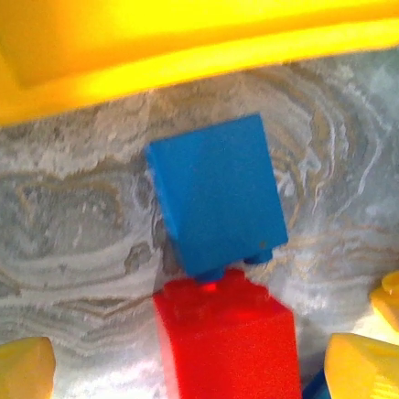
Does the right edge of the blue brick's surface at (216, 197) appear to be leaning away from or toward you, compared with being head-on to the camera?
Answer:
away
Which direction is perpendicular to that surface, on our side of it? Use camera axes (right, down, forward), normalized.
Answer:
x=0.26, y=0.07, z=-0.96
